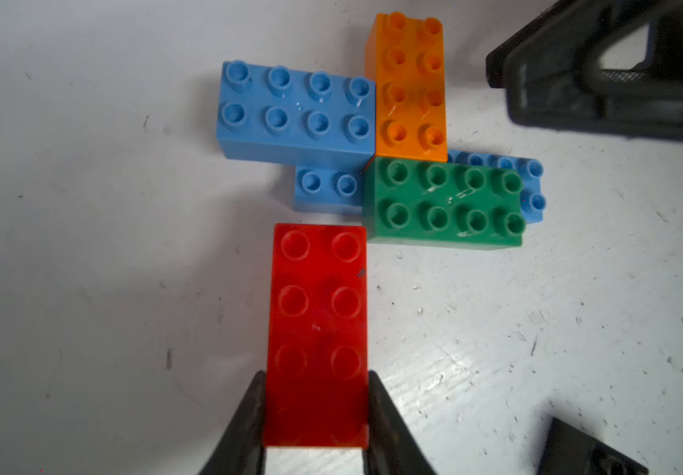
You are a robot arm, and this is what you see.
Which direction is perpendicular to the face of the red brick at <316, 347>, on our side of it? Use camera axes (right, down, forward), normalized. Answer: x=0.14, y=-0.17, z=-0.97
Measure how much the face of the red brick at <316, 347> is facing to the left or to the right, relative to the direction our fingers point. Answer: 3° to the right
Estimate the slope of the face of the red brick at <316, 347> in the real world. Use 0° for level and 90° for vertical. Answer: 5°
